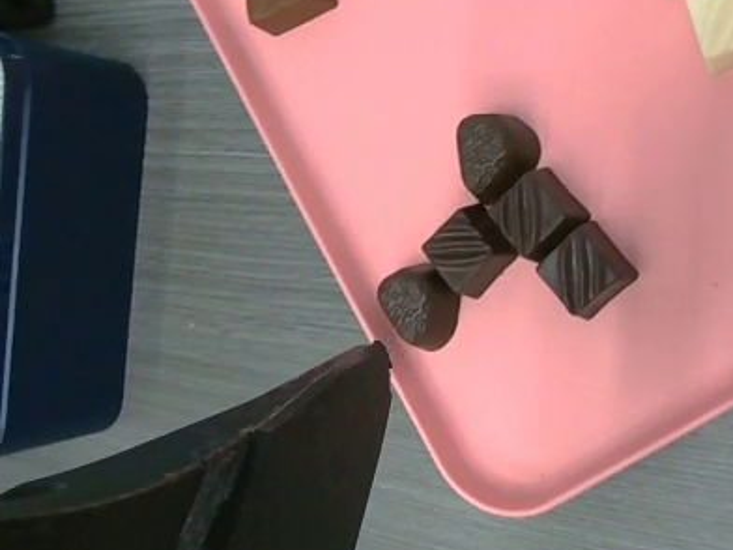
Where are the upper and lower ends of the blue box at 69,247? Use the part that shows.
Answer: 68,45 and 71,445
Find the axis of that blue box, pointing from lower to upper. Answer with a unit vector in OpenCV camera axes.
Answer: x=0.06, y=-0.98, z=-0.20
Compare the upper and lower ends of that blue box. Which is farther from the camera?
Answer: The lower end
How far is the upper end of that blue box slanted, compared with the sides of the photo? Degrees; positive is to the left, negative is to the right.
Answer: 0
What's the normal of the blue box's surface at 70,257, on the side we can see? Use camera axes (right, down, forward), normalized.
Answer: x=0.79, y=0.18, z=-0.59
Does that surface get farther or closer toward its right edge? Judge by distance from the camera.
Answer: Farther
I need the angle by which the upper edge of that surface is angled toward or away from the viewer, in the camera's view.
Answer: Toward the viewer by 11 degrees
